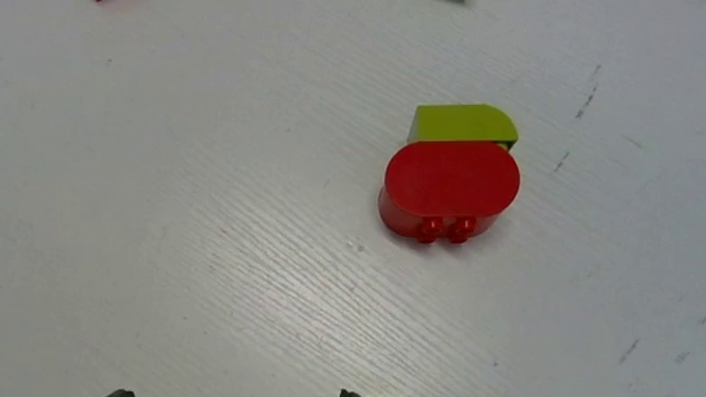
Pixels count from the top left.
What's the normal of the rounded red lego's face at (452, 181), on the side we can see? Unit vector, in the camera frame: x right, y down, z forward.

(0.05, -0.35, -0.93)

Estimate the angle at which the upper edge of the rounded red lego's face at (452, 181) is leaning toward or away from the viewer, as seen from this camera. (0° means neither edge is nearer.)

away by 22°

